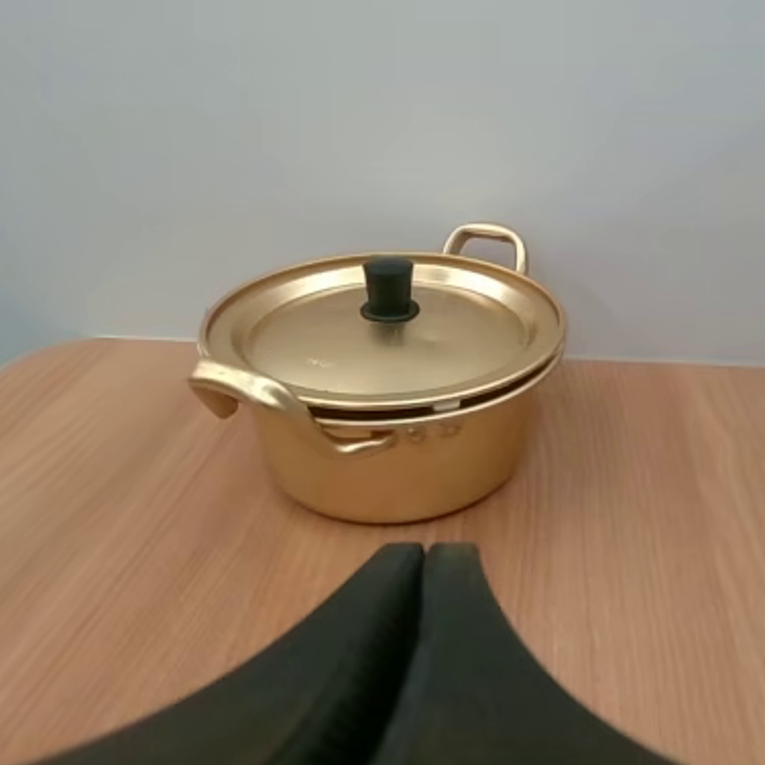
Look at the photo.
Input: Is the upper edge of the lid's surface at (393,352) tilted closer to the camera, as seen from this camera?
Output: no
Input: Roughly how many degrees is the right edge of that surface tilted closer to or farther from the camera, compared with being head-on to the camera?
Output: 5° closer to the camera
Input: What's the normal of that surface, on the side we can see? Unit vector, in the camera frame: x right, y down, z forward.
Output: (-0.05, -0.88, -0.47)
